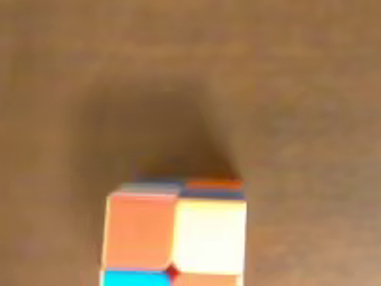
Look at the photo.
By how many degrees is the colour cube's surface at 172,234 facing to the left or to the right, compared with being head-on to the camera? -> 7 degrees left
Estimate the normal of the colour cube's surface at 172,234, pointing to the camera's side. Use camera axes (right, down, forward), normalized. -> (-0.09, 0.06, -0.99)
